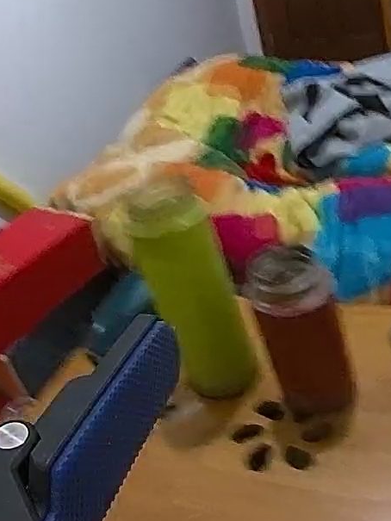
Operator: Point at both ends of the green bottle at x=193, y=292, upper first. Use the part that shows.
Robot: x=155, y=187 and x=238, y=395
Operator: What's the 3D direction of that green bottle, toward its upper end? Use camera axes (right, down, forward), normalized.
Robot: x=-0.31, y=-0.84, z=-0.45
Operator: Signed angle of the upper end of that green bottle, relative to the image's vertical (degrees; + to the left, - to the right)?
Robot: 22
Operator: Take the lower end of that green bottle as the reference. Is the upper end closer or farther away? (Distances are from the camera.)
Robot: Closer
